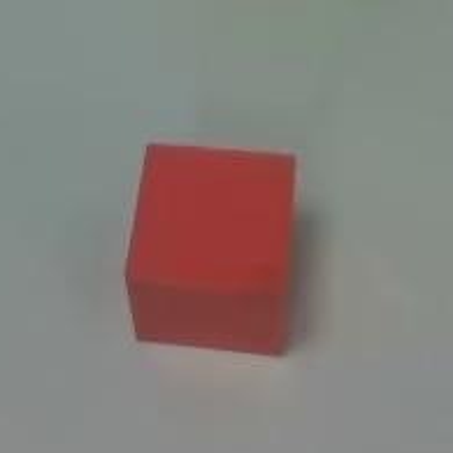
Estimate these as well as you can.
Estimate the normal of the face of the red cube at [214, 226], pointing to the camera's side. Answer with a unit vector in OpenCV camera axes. (-0.01, -0.45, -0.89)
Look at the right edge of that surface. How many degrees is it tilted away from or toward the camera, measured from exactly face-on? Toward the camera by 1°.
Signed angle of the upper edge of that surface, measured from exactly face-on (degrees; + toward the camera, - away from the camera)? -27
